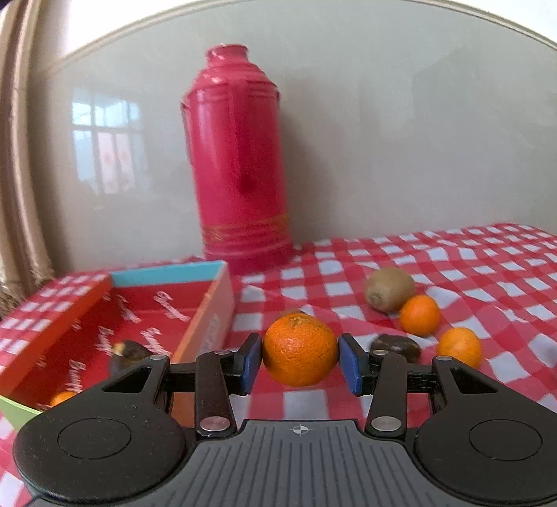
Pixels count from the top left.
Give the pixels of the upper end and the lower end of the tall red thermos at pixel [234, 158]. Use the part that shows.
[224, 44] and [249, 274]
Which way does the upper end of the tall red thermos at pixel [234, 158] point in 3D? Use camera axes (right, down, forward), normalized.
[-0.10, -0.93, -0.36]
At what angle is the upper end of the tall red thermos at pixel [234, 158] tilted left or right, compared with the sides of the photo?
Left by 6°.
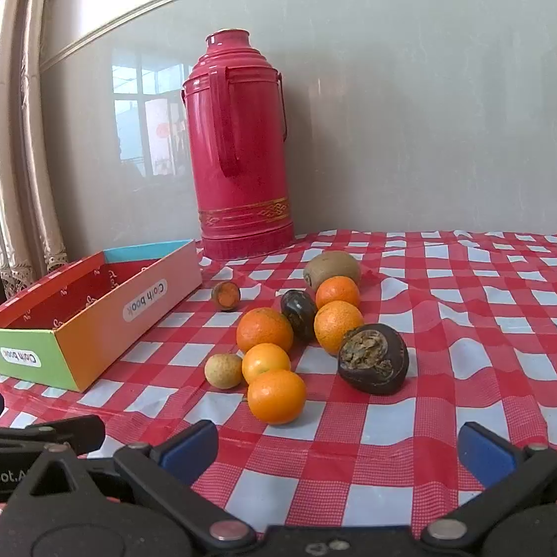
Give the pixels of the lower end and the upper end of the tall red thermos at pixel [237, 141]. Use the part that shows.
[254, 256] and [227, 28]
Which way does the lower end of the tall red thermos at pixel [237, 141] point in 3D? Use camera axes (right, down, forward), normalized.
[0.14, 0.92, 0.36]
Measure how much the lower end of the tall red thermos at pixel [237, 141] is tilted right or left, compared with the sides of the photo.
Right by 7°.
